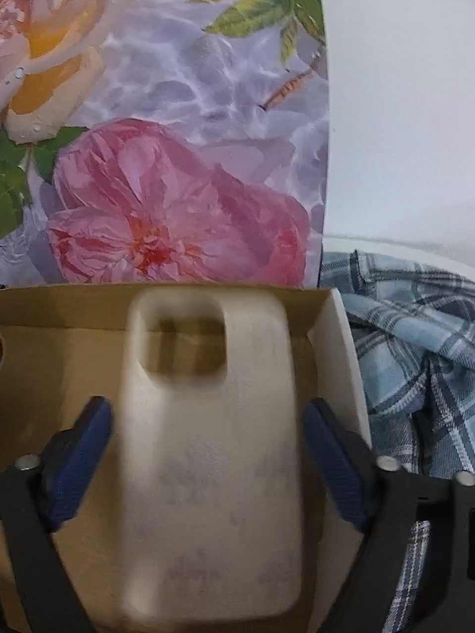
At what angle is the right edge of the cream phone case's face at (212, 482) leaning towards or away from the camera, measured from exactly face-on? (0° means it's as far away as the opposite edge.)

4° towards the camera

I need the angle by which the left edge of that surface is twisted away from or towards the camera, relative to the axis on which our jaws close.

5° away from the camera

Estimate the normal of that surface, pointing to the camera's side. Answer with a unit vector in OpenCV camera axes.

x=0.00, y=-0.59, z=-0.81

